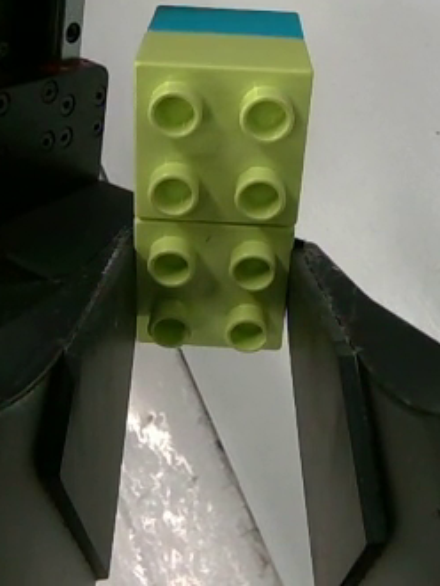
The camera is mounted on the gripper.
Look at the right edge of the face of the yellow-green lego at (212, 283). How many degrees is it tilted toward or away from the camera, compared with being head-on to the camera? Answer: 3 degrees toward
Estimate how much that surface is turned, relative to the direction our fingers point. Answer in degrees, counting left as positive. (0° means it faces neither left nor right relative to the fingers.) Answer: 2
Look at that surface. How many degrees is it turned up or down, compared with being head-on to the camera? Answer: 33 degrees down
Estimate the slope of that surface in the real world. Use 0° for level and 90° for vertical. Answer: 51 degrees
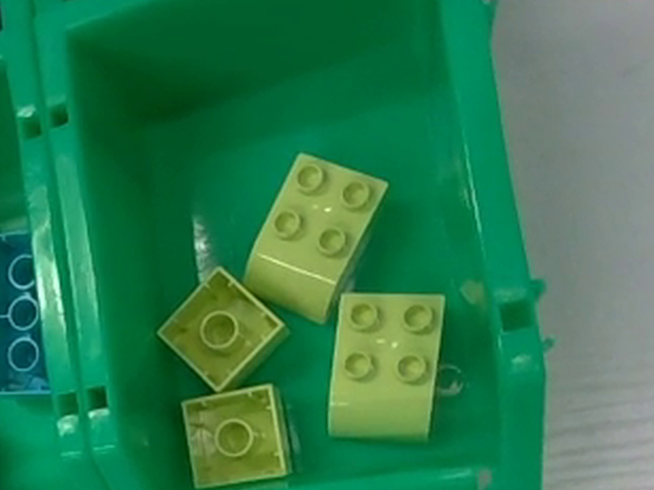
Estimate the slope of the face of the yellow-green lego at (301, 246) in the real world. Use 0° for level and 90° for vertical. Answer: 1 degree
